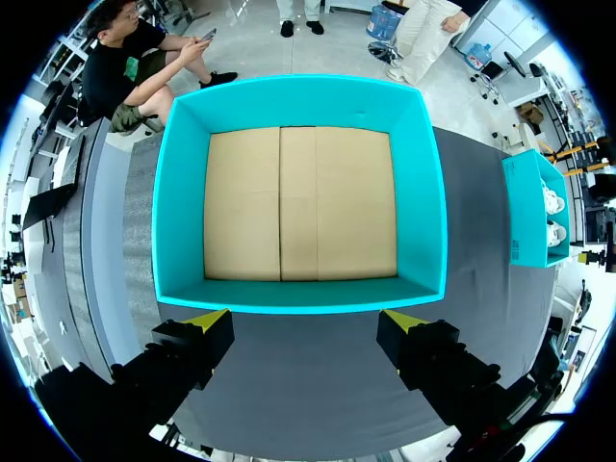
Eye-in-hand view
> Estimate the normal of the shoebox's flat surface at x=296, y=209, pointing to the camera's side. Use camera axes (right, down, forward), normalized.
(0.02, -0.03, -1.00)
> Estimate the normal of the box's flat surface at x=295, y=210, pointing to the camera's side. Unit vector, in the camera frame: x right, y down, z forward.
(0.02, -0.03, -1.00)
